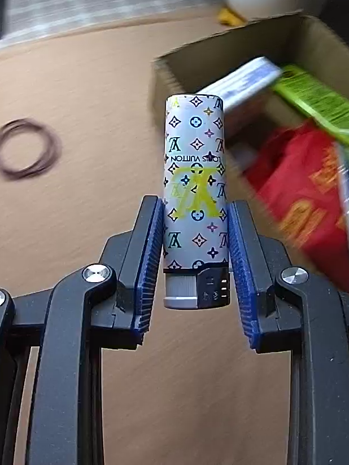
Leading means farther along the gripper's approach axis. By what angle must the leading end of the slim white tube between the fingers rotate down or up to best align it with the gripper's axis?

Turn it 49 deg down

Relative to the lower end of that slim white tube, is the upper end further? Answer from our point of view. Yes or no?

Yes

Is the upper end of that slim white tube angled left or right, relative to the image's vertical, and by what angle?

1 deg left

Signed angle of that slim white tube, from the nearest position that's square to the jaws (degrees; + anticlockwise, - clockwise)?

1

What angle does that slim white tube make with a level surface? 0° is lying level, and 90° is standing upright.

11 deg

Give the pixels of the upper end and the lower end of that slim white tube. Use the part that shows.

(193, 94) and (196, 308)

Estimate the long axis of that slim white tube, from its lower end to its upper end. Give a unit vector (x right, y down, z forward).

x=0.00, y=-0.99, z=0.11

